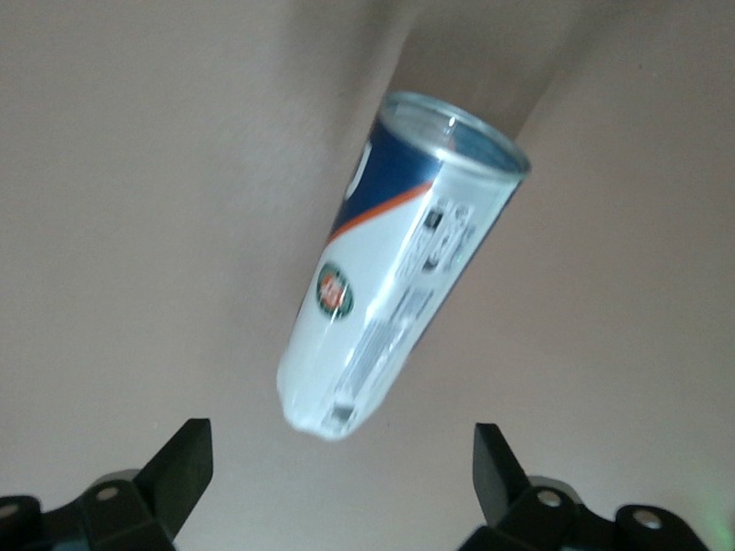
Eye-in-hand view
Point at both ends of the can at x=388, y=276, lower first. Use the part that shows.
x=307, y=434 and x=470, y=114
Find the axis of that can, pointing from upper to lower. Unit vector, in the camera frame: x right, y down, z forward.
(-0.36, 0.75, 0.55)
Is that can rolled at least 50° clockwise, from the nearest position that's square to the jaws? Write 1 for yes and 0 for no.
0
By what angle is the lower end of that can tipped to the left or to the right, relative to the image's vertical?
Left by 27°
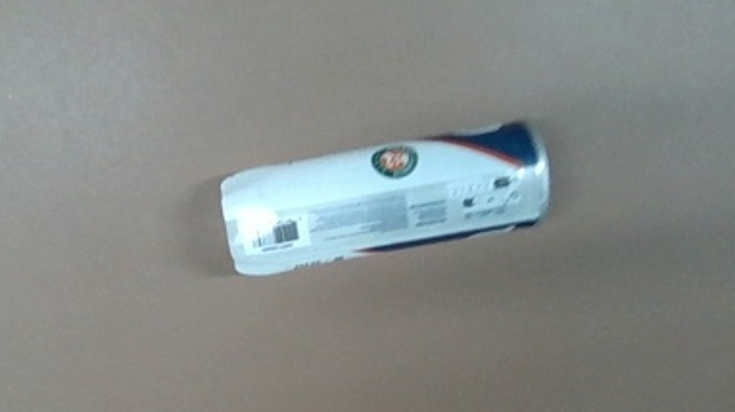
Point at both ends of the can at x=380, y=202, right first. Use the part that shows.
x=549, y=167 and x=226, y=233
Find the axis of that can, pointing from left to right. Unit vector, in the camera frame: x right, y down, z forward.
(0.98, -0.19, 0.11)
